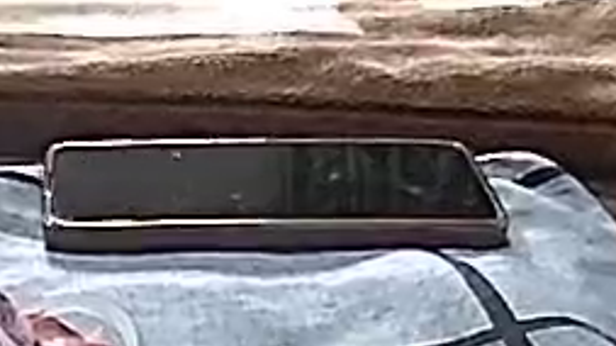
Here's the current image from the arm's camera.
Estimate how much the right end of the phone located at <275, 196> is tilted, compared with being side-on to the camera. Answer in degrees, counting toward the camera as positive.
-6
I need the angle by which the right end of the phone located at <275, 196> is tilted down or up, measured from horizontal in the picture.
0°
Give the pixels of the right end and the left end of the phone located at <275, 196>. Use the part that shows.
<508, 200> and <42, 198>
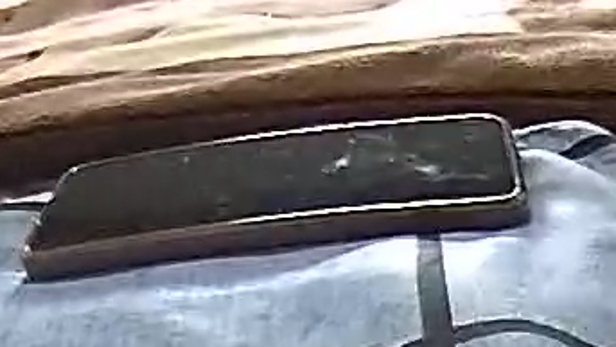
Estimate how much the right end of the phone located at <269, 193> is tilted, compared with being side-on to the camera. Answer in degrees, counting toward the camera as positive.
7
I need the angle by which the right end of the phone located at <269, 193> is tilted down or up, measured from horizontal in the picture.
up by 8°
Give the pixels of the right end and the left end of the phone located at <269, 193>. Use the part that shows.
<524, 168> and <17, 238>
